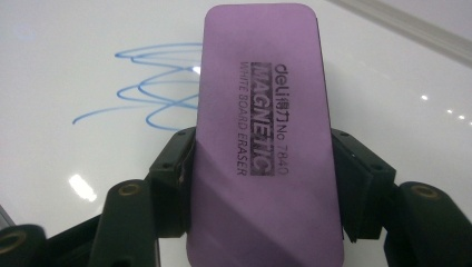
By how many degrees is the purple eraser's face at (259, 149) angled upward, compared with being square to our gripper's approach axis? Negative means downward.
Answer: 33
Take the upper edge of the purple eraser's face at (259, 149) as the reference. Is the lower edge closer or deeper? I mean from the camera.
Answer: closer
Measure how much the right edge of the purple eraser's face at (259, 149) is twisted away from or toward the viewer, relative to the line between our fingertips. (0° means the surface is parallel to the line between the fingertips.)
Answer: 4° toward the viewer
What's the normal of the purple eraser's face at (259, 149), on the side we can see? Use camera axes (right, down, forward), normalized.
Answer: [-0.06, -0.27, -0.96]
